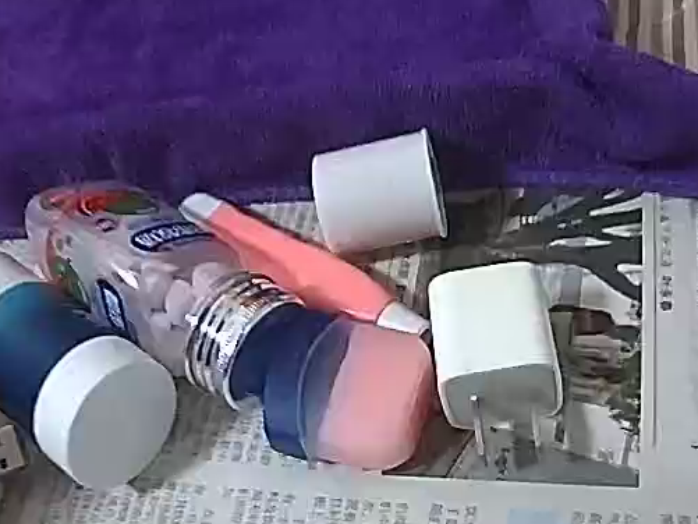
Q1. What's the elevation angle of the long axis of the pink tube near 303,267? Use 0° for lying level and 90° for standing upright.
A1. 0°.

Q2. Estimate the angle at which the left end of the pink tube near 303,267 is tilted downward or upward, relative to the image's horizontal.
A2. Upward by 28°.

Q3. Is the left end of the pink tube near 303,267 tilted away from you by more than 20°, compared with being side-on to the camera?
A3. Yep.

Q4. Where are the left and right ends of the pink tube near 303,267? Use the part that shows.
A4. 183,201 and 424,332

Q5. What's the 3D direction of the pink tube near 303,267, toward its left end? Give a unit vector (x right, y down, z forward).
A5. x=-0.76, y=-0.40, z=0.51

